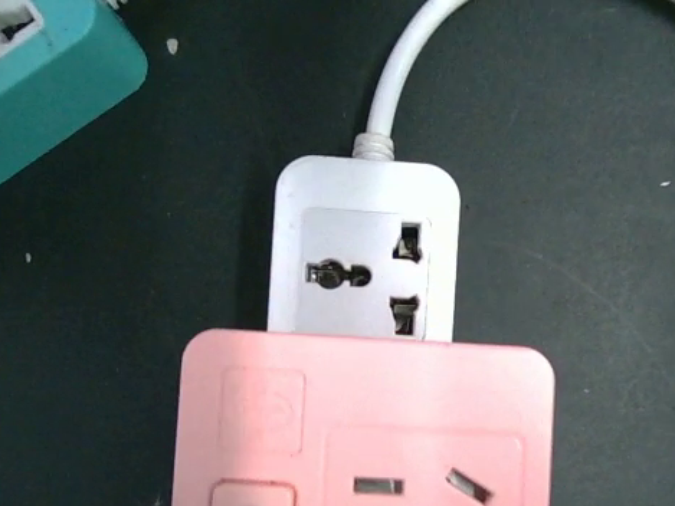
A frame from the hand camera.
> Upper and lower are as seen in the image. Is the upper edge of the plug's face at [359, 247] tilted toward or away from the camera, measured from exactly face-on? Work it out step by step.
Normal (right, down, forward): (-0.06, -0.15, -0.99)
Result: away
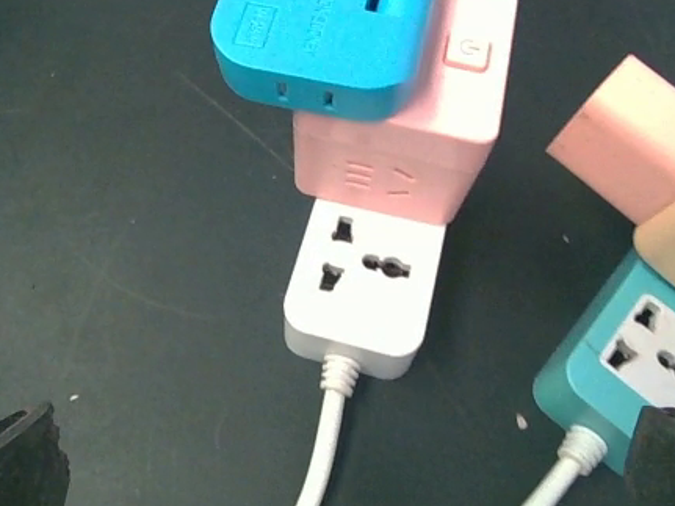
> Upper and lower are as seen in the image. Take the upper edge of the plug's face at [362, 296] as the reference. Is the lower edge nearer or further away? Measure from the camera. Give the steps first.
Normal (right, down, forward): (0.05, -0.40, -0.92)
Result: nearer
